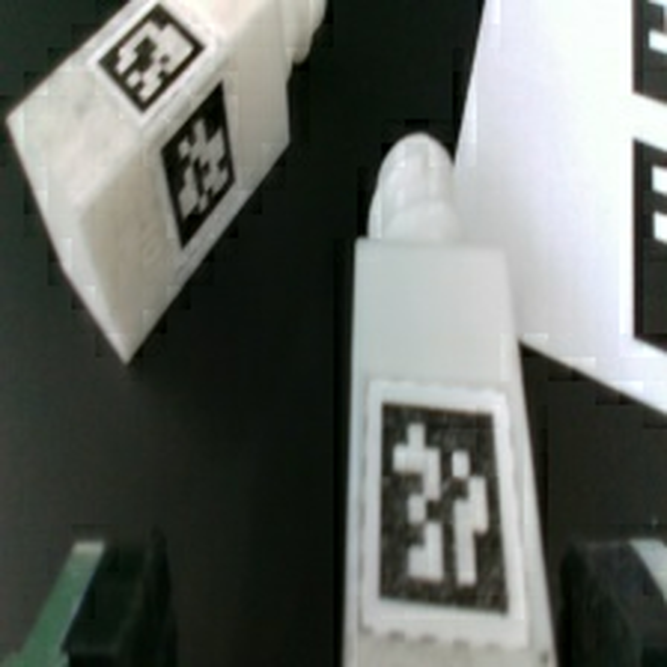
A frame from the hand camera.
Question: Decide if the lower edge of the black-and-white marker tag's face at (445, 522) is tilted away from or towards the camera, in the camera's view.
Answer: Towards.

